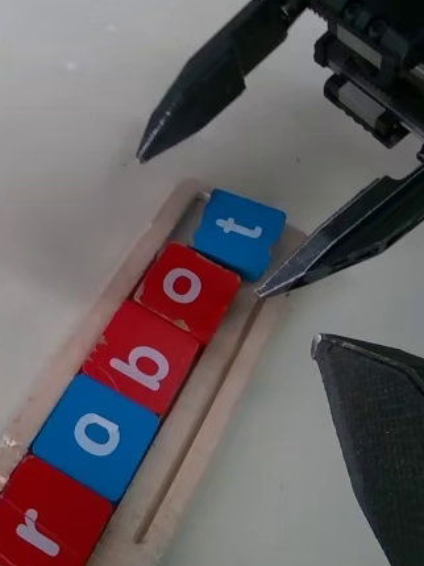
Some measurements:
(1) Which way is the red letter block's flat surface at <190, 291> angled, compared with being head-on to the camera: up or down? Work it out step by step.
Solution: Normal (right, down, forward): (0.30, -0.49, -0.82)
Result: Up.
